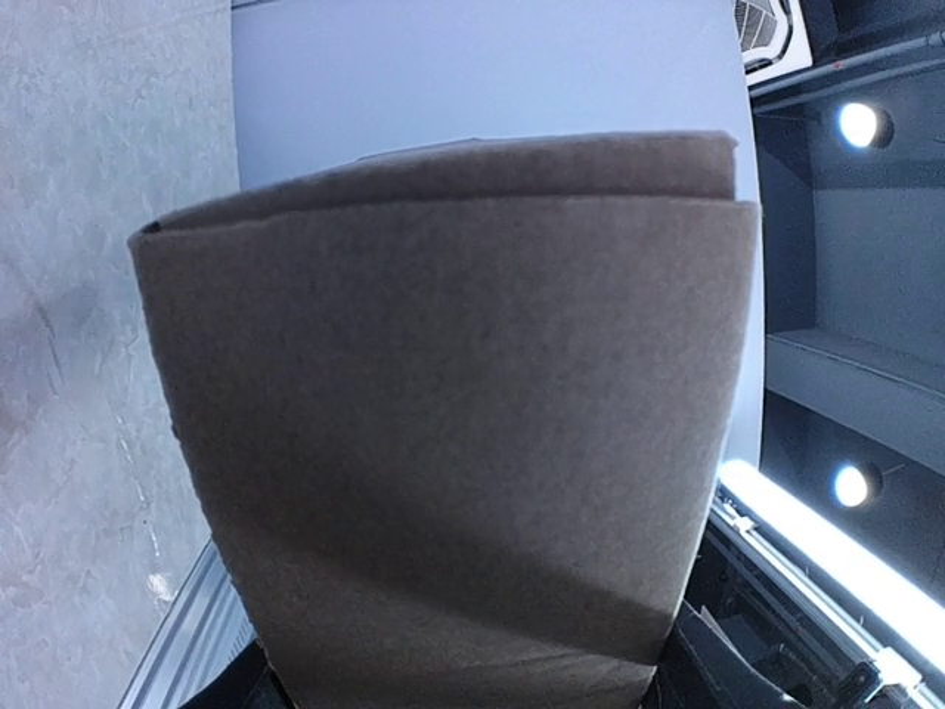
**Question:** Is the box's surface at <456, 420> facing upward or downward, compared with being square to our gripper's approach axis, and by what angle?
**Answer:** 7° up

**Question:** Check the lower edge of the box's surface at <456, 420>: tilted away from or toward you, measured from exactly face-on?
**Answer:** away

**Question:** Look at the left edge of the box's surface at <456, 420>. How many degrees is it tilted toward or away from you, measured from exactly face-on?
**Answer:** 3° toward

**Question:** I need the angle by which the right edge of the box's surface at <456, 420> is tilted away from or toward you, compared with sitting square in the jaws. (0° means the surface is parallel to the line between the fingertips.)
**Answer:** 4° away

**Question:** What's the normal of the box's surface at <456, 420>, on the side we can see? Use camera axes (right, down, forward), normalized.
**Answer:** [0.07, 0.33, -0.94]

